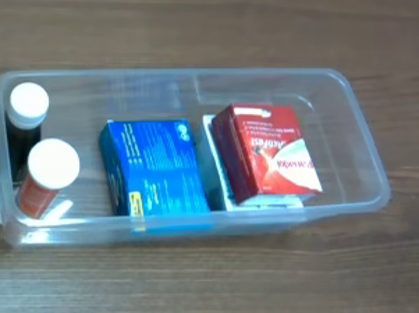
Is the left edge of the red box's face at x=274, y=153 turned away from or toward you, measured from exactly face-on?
Toward
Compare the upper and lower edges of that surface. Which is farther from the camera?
Upper
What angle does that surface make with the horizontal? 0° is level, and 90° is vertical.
11°
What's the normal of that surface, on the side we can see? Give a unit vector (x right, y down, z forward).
x=0.66, y=-0.40, z=-0.64
